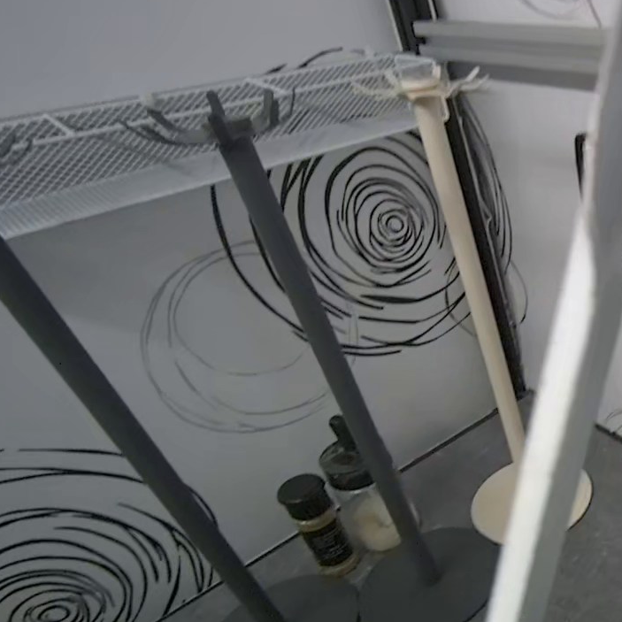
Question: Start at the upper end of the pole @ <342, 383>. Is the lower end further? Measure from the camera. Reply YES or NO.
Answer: YES

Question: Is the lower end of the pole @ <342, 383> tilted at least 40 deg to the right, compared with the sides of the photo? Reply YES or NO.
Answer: NO

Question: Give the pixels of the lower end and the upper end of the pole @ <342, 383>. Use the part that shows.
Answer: <433, 584> and <229, 135>

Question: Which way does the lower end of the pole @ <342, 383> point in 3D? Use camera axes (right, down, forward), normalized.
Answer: (0.32, 0.87, 0.37)

